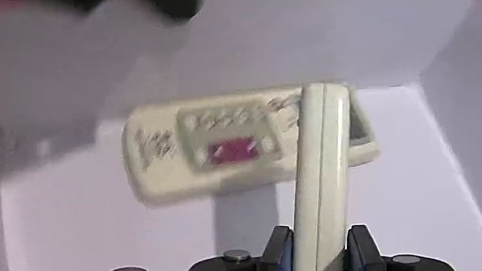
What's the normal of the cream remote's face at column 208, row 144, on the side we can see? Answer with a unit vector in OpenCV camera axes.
[0.20, -0.50, -0.85]

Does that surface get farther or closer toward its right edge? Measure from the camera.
farther

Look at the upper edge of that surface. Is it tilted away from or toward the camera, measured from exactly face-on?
away

